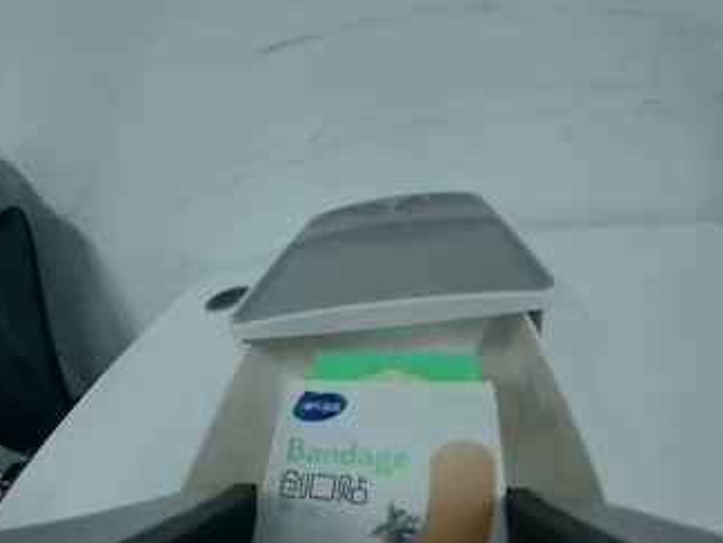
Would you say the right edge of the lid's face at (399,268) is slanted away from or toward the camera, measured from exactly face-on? toward
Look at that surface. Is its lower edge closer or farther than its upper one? closer
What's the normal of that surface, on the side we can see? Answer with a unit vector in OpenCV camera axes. [-0.18, -0.89, -0.41]
